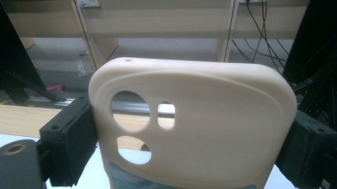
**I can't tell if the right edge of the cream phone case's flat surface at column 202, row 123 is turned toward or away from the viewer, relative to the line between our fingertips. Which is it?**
Toward the viewer.

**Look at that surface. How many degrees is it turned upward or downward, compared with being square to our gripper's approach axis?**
4° downward.

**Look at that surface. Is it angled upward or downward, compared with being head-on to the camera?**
Downward.

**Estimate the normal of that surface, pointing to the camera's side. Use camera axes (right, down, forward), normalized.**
(-0.12, 0.40, -0.91)

